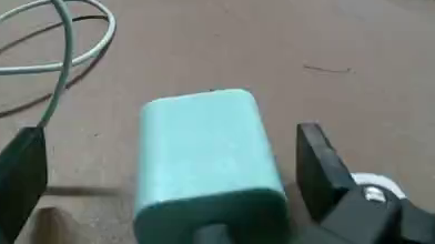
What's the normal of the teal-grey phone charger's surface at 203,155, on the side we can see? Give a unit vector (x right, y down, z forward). (-0.06, -0.72, -0.69)
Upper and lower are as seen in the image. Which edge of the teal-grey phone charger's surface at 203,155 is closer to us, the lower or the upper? lower
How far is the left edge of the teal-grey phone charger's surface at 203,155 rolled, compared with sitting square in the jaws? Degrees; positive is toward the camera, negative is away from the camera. -4
